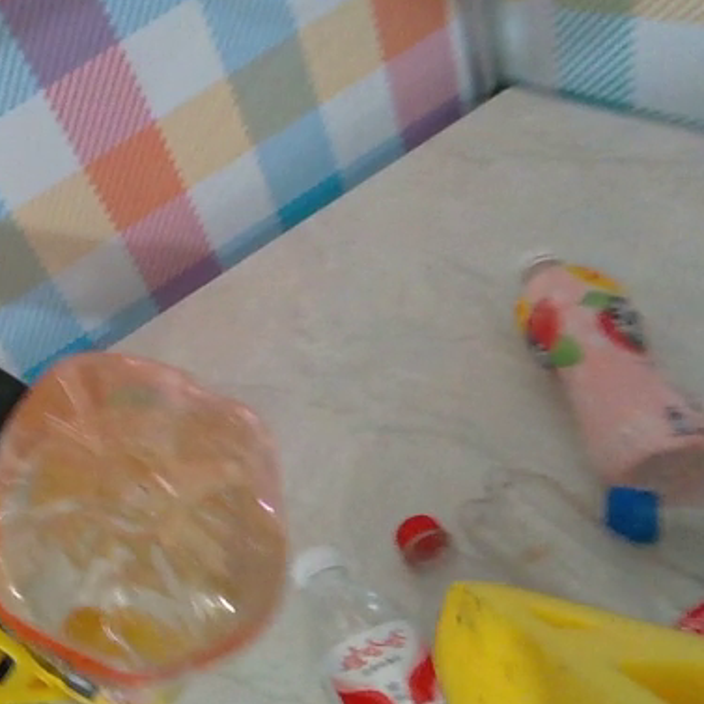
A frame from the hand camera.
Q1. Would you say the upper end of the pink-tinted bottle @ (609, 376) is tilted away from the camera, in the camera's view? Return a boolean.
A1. true

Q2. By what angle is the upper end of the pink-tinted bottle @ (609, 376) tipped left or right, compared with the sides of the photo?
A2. 29° left

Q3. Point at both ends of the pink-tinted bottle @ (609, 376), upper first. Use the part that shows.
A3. (545, 257) and (681, 507)

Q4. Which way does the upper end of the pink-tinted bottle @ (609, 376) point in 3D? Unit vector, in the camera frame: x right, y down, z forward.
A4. (-0.16, -0.74, 0.66)

